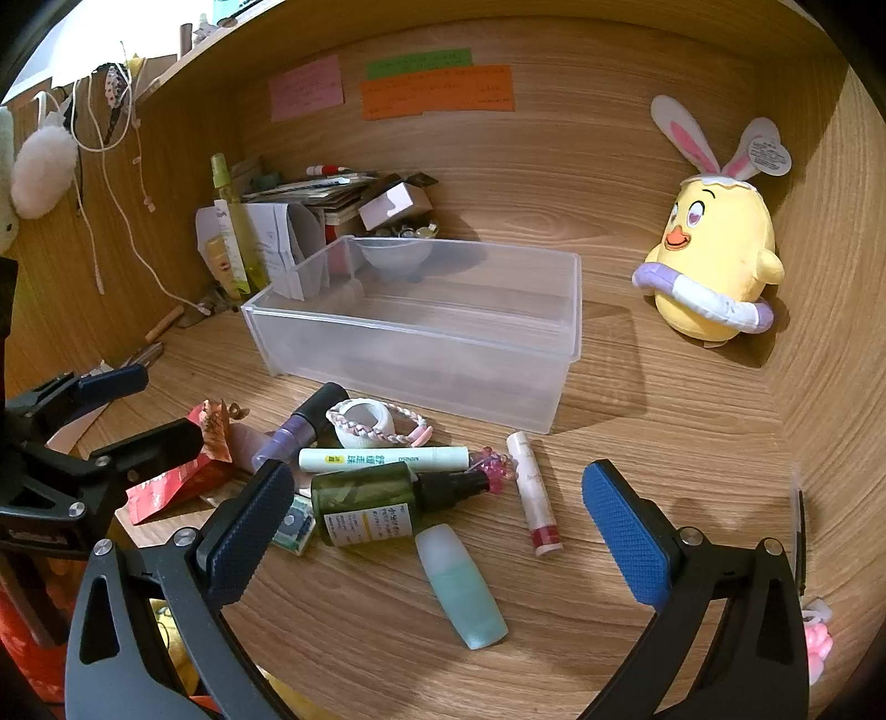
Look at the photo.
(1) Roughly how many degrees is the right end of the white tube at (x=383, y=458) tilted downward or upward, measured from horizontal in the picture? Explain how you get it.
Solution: Ends: right (x=468, y=455); left (x=298, y=458)
Result: Up by 1°
